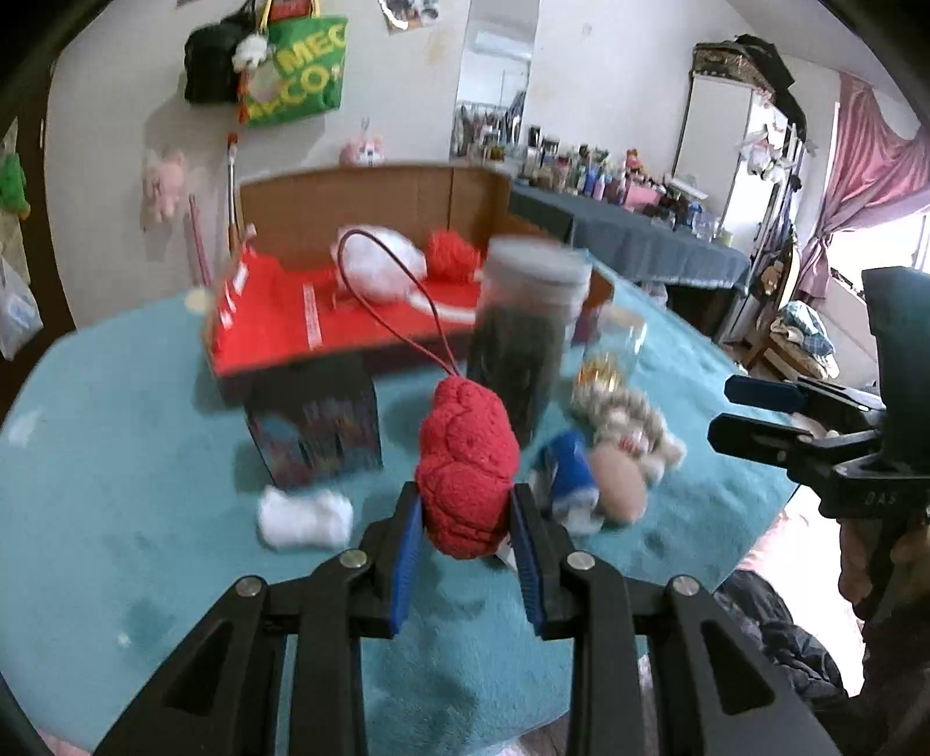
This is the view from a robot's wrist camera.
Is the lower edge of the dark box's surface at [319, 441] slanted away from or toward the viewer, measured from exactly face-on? Away from the viewer.
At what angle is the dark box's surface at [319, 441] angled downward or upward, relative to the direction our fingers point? Downward by 29 deg.
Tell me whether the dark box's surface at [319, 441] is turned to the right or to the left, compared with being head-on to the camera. To the right.
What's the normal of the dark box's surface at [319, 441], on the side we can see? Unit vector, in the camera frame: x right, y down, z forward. x=0.43, y=0.59, z=-0.68
